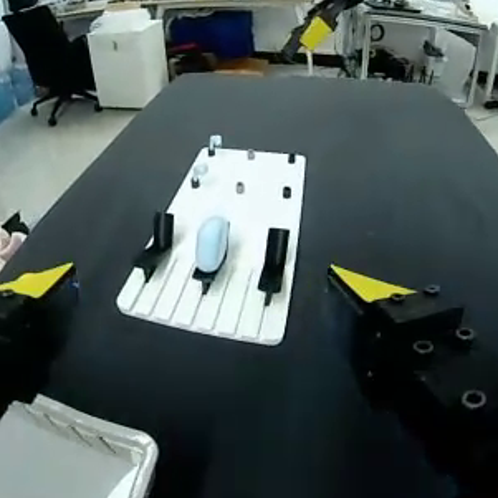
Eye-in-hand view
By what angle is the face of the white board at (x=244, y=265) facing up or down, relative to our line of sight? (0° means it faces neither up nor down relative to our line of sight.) up by 40 degrees
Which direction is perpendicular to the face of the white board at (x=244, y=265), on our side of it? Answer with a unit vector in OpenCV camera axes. x=0.00, y=-0.67, z=-0.74
